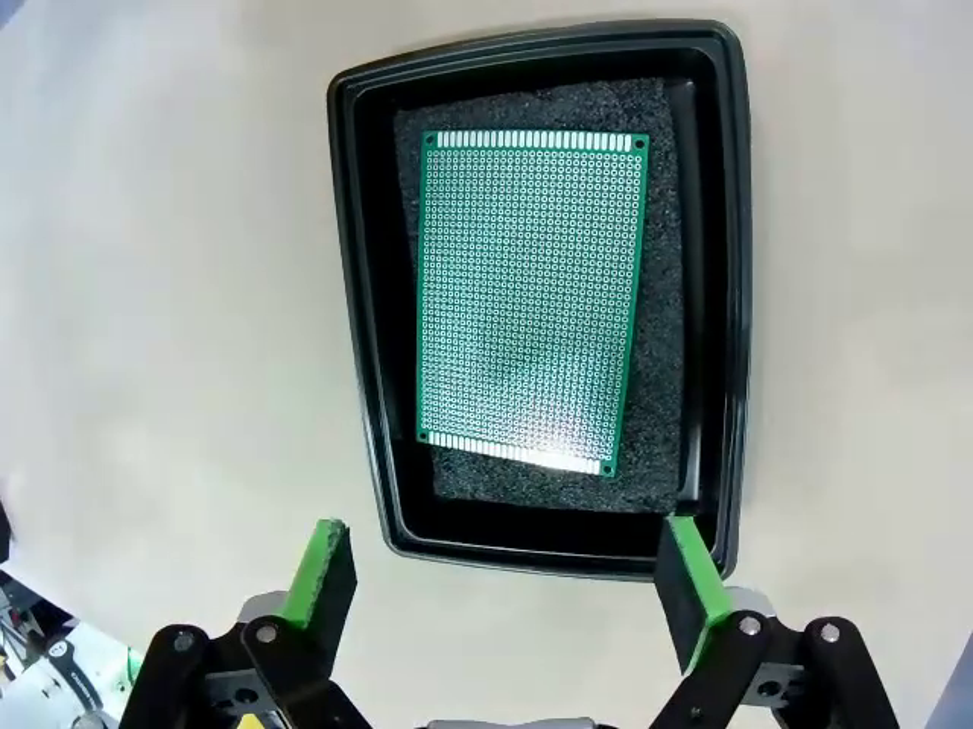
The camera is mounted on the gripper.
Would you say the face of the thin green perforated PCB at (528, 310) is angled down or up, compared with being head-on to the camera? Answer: Down.
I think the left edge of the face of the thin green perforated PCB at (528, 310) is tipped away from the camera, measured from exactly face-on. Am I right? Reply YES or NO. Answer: YES
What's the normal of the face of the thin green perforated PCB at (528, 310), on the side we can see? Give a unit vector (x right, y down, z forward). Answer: [-0.29, 0.25, -0.92]
